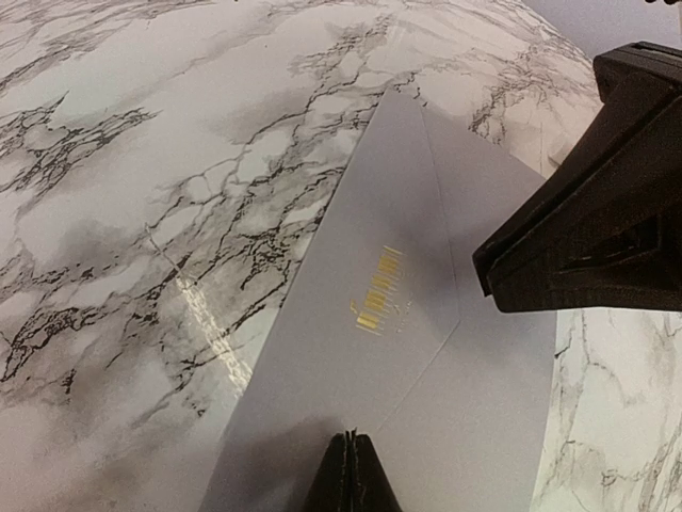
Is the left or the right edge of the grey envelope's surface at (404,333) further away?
Right.
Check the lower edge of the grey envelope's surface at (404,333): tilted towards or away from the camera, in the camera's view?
Towards.
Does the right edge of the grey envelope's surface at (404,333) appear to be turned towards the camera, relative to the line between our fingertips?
No.
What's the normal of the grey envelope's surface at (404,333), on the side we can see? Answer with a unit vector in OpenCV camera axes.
(0.24, -0.45, -0.86)
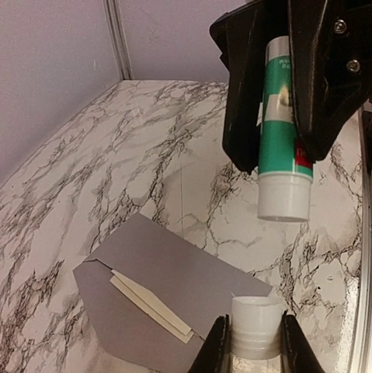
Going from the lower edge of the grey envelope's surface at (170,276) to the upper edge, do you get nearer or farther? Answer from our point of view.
Farther.
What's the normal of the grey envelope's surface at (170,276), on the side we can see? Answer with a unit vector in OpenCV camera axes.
(-0.19, -0.69, -0.70)
